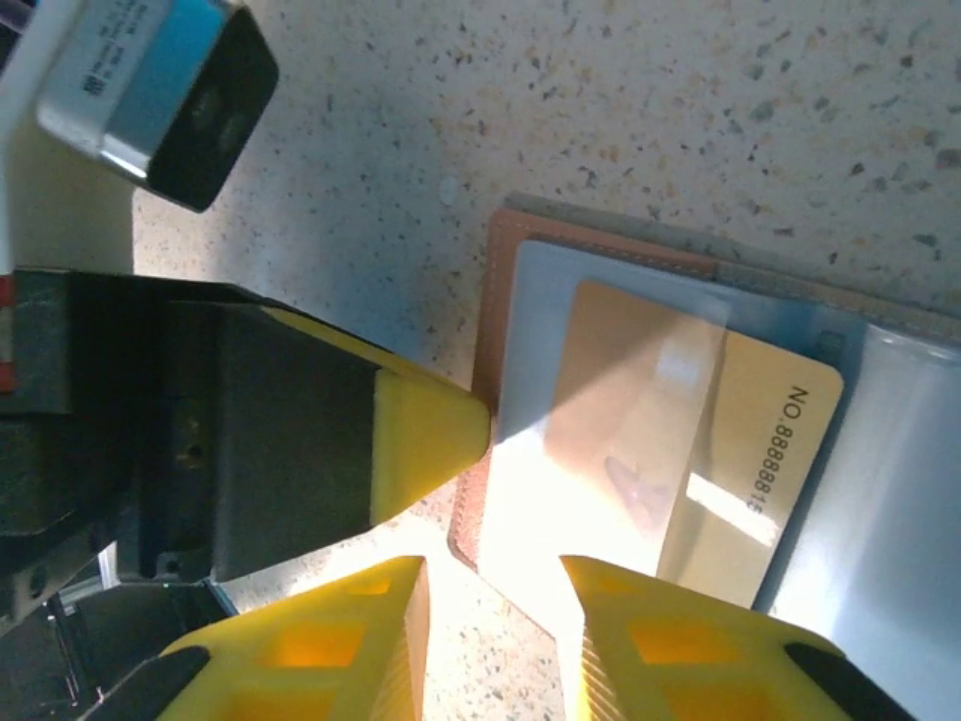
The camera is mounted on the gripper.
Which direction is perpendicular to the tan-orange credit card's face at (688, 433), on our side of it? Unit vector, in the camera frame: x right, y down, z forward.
[-0.77, 0.13, -0.62]

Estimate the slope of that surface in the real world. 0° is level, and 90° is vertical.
6°

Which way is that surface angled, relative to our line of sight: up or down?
Down

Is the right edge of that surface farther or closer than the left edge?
Closer

